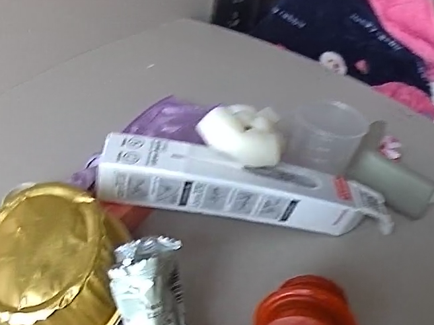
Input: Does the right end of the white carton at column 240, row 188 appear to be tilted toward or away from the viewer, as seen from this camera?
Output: away from the viewer
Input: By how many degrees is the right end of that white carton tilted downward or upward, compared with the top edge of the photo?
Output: downward by 10 deg
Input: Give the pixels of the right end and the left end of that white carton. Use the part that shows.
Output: column 383, row 220 and column 97, row 168
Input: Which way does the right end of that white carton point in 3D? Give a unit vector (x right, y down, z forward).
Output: [0.97, 0.20, 0.13]
